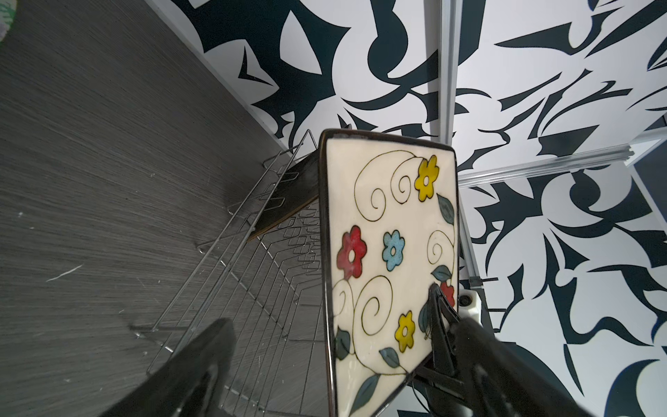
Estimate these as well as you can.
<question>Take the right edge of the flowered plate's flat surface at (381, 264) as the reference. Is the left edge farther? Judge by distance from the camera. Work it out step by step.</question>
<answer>Normal (right, down, forward): (0.63, 0.02, -0.78)
Result: No</answer>
